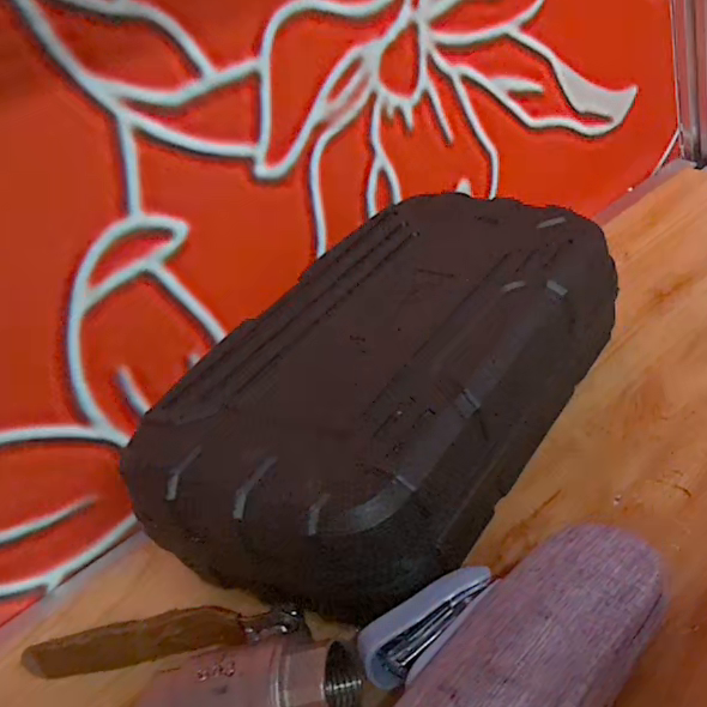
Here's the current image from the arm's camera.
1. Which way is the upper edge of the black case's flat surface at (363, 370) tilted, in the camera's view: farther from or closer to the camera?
farther
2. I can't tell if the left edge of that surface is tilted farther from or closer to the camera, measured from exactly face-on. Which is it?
farther
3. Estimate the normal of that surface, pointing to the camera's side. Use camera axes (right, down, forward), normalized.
[-0.28, -0.80, -0.54]
